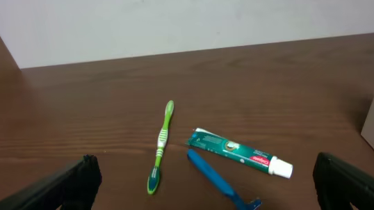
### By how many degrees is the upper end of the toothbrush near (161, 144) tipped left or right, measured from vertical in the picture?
Right by 13°.

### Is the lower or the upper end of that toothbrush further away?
Upper.

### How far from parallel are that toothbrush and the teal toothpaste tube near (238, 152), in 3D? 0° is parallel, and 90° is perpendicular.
58°.

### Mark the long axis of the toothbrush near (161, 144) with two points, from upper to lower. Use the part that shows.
(171, 100) and (150, 194)

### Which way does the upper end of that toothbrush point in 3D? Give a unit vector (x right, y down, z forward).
(0.08, -0.61, 0.79)

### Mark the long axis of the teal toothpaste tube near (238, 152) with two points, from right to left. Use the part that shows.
(291, 172) and (190, 134)

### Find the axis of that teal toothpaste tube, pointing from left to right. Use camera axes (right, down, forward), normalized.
(0.79, 0.23, -0.58)

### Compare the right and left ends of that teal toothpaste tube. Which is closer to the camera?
Right.

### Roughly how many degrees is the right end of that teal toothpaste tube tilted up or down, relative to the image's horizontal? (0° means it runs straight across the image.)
Down by 20°.

